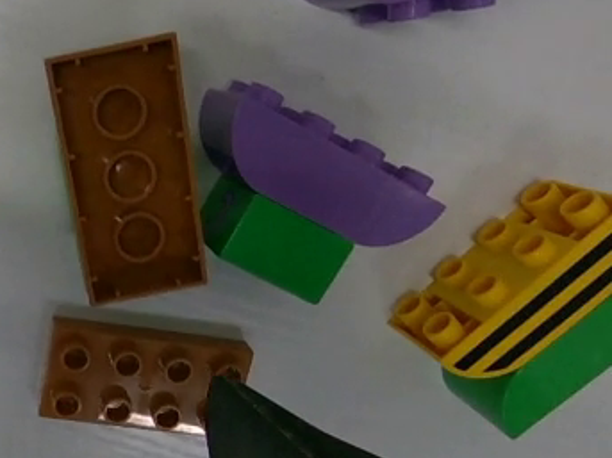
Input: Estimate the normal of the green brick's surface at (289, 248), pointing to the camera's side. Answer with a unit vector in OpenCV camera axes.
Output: (0.37, 0.23, -0.90)
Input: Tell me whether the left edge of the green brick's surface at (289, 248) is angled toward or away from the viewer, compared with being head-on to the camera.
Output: toward
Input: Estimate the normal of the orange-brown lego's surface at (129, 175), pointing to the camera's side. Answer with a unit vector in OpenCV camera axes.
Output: (0.31, 0.26, -0.92)
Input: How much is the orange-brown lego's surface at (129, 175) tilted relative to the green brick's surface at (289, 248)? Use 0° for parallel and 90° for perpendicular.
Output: 4 deg
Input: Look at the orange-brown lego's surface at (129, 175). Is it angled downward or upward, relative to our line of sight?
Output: down
